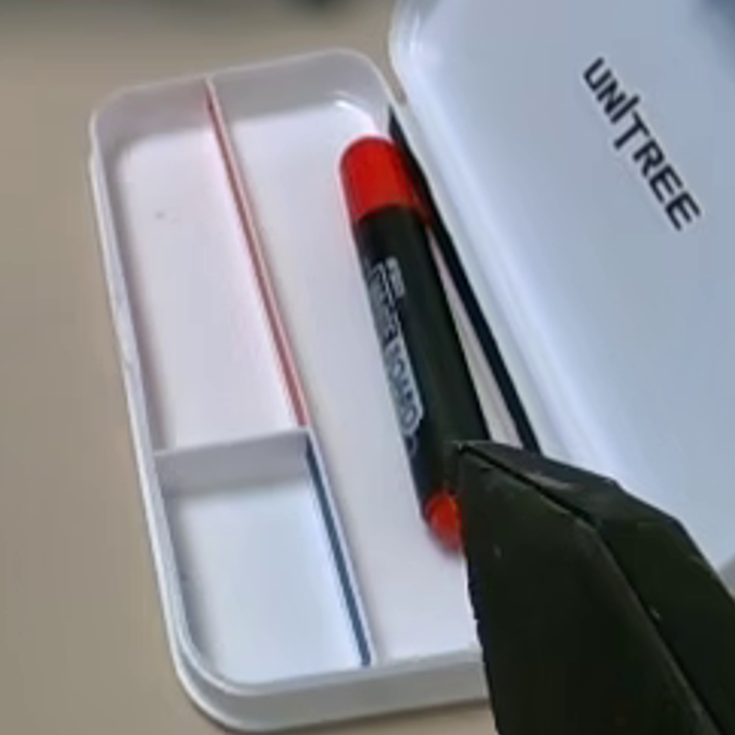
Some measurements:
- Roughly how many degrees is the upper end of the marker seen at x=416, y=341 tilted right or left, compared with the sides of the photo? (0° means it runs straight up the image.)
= 13 degrees left
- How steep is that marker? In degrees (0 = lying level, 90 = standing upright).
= 1 degree
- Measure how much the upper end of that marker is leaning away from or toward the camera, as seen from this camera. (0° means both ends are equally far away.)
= 40 degrees away from the camera
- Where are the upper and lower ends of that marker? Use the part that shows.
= x=368, y=138 and x=464, y=546
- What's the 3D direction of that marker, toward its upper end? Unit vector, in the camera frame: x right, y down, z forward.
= (-0.15, -0.77, 0.62)
